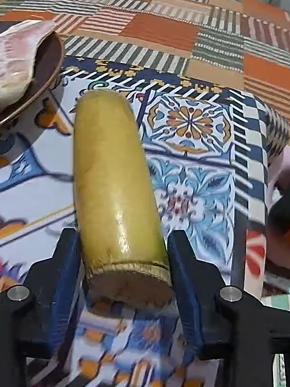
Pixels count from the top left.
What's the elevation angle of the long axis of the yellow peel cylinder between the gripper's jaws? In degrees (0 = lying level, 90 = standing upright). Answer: 0°.
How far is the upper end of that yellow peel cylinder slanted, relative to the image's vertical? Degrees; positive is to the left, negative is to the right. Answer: 8
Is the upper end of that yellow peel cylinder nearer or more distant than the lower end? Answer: More distant.
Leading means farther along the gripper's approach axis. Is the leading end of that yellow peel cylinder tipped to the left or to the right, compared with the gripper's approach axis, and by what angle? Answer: 10° left.
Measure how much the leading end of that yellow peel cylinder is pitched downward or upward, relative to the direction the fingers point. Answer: 37° up.
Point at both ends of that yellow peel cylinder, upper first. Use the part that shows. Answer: (99, 89) and (132, 311)
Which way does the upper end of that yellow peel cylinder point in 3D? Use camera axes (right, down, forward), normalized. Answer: [-0.18, -0.83, 0.53]
